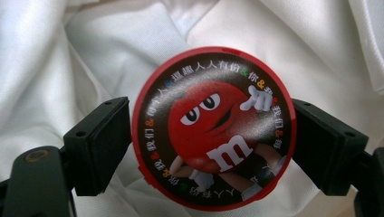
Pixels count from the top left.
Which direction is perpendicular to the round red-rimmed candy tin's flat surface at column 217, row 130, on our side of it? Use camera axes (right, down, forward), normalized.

x=0.02, y=-0.01, z=-1.00

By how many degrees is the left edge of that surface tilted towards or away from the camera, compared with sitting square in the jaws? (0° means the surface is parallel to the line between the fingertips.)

towards the camera by 1 degree

